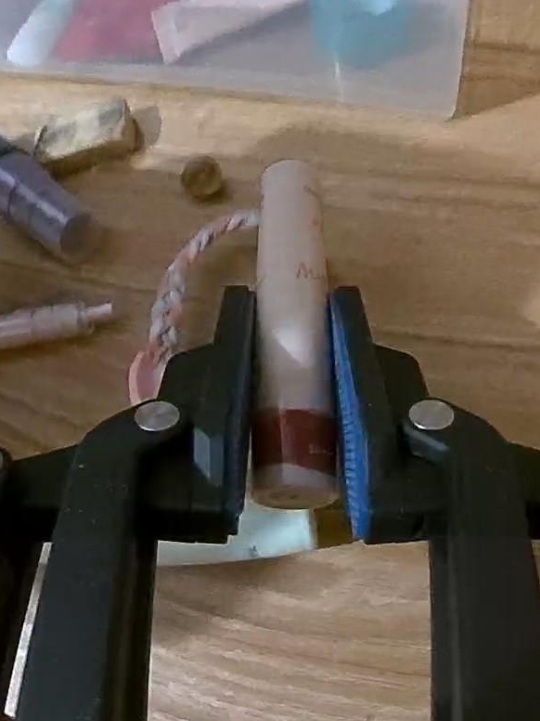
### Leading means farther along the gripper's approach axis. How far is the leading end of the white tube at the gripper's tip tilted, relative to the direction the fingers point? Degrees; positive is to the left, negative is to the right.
1

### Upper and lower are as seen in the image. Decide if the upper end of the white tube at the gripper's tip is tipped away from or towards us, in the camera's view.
away from us

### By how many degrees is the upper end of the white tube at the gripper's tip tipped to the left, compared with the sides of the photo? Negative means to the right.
2

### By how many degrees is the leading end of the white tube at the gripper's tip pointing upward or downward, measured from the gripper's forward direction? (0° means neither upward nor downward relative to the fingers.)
upward by 22°

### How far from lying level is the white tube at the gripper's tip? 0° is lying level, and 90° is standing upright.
11°

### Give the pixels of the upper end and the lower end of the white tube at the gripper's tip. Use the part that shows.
286,161 and 297,509

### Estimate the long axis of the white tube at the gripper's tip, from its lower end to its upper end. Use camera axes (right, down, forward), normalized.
(0.00, -0.84, 0.55)

